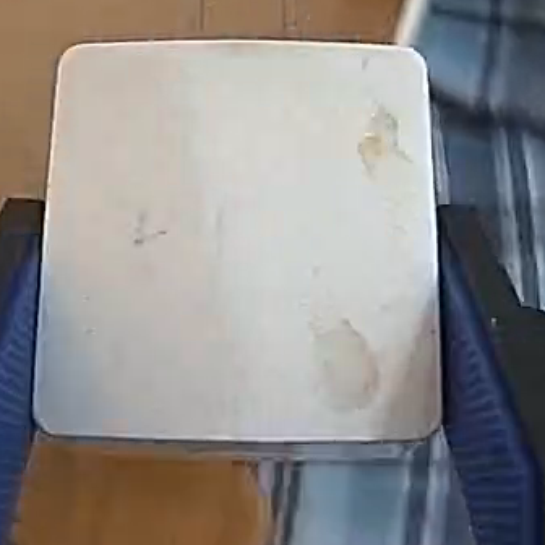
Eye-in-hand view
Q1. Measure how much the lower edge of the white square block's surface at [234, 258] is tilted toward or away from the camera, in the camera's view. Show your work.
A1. Normal (right, down, forward): [-0.01, -0.20, -0.98]
Result: Toward the camera by 13 deg.

